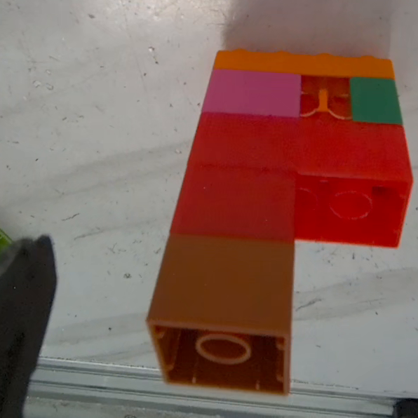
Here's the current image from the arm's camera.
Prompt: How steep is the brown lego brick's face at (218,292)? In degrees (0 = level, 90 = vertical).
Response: 87 deg.

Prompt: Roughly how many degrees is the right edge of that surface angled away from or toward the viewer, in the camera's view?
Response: 4 deg toward the viewer.

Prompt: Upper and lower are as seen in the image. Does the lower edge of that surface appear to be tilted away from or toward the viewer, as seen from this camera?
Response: Toward the viewer.

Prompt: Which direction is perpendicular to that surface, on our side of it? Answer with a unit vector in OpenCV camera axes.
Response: [-0.07, -0.52, -0.85]

